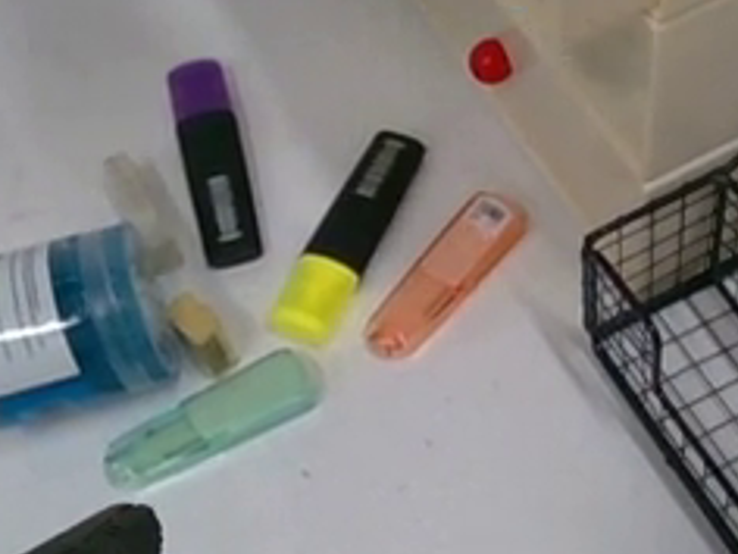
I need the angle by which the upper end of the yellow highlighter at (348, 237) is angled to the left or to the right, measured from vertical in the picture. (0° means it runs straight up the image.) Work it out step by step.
Ends: upper (406, 134); lower (289, 340)
Result: 30° right
